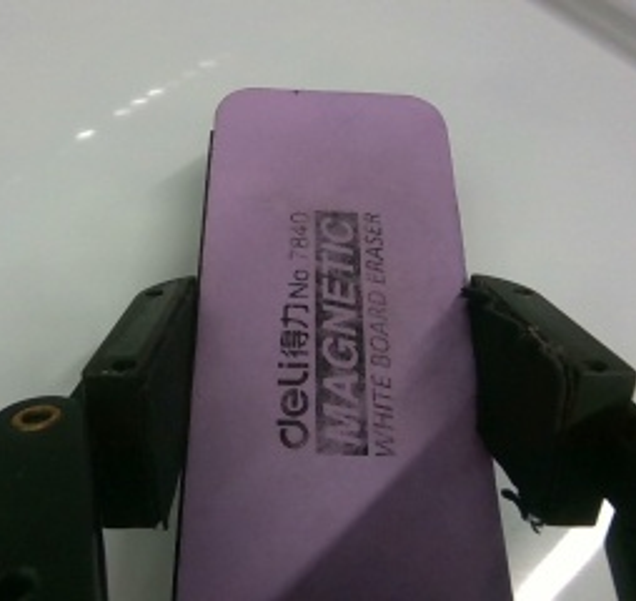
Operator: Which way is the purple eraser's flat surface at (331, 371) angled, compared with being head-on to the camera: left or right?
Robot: right
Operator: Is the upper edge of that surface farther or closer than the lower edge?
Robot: farther
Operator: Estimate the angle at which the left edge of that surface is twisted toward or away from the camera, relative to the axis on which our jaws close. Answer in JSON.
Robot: {"direction": "toward", "degrees": 3}
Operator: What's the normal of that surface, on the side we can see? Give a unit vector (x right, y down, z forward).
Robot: (0.11, -0.39, -0.91)
